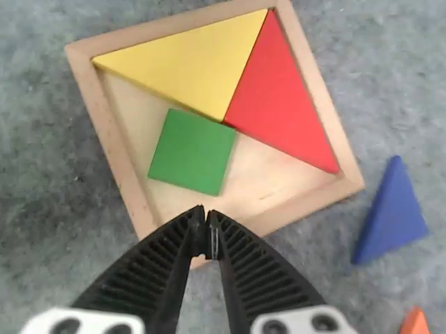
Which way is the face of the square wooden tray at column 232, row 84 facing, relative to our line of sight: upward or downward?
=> up
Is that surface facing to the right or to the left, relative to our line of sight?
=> right
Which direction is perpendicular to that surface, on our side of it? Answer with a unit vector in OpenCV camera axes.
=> x=0.20, y=-0.11, z=-0.97
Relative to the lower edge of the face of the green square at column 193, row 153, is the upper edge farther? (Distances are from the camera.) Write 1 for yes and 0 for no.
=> 1
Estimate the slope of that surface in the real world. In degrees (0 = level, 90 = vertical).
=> 1°
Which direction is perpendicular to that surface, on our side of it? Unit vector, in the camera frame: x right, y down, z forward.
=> x=0.19, y=-0.10, z=-0.98
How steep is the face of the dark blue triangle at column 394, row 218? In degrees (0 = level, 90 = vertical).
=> 2°
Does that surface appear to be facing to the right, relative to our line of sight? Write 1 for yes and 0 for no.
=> 1
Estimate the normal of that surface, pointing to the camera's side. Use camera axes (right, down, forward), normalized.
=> x=0.15, y=-0.14, z=-0.98
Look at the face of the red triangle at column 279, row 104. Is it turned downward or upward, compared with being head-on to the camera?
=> up
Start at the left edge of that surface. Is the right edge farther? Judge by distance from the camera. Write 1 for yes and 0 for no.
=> 1
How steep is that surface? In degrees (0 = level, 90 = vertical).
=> 1°
